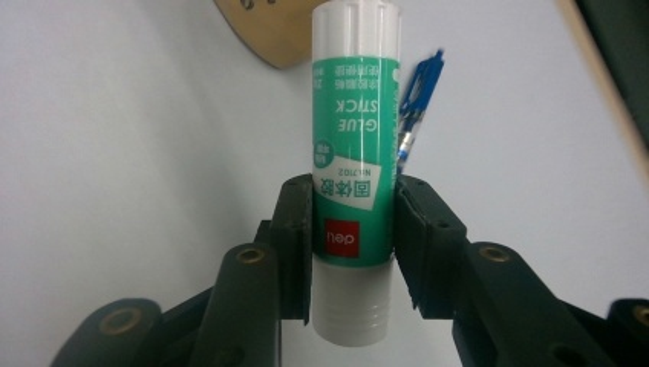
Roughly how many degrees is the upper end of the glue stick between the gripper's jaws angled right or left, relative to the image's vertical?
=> right by 2 degrees
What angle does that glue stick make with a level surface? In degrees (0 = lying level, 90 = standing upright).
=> 21 degrees
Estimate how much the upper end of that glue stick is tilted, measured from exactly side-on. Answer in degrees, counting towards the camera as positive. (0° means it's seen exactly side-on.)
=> 13
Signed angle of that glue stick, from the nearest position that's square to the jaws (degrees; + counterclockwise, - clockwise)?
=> -1
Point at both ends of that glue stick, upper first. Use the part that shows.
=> (x=359, y=0) and (x=346, y=346)
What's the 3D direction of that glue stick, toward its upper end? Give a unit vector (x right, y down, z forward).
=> x=0.02, y=-0.98, z=-0.20
